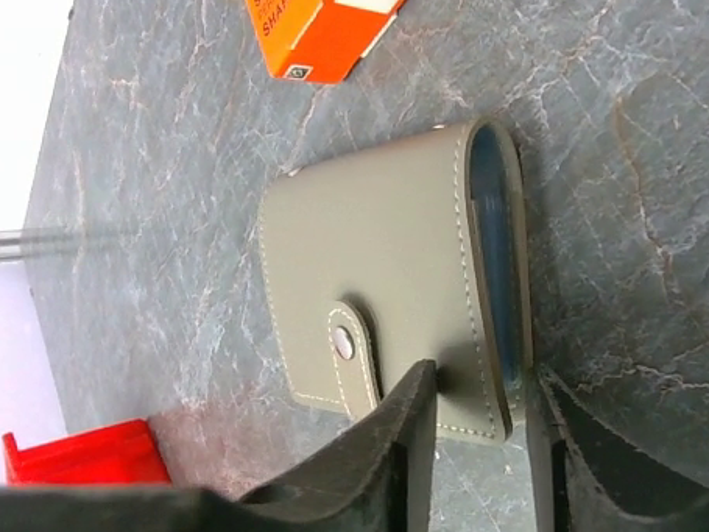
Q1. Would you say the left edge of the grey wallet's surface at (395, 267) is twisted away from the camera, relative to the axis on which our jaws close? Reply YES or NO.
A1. YES

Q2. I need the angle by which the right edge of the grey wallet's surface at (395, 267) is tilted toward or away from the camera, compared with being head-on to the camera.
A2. 53° toward

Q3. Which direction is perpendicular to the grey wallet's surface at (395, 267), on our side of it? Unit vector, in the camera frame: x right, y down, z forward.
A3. x=-0.83, y=0.10, z=-0.55

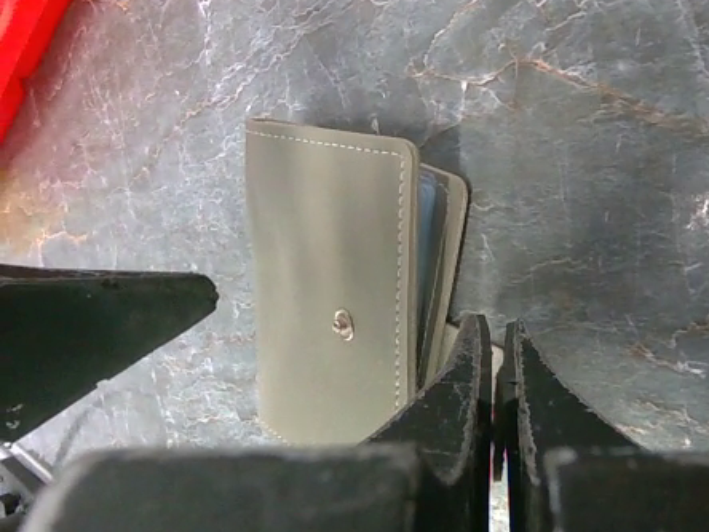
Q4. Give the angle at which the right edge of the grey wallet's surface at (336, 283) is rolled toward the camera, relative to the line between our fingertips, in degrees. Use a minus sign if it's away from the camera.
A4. 36

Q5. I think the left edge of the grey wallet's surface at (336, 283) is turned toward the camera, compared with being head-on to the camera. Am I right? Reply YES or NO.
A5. NO

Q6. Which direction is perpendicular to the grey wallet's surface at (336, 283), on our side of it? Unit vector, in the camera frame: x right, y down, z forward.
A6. x=-0.75, y=0.24, z=-0.62

